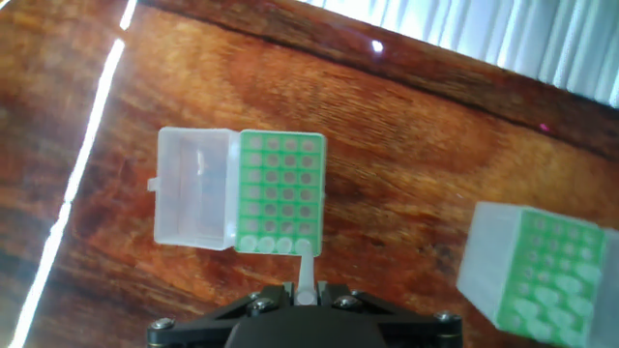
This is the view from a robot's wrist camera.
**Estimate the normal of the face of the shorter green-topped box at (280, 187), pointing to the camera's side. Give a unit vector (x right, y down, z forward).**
[0.01, -0.02, -1.00]

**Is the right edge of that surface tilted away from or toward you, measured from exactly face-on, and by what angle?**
toward me by 3 degrees

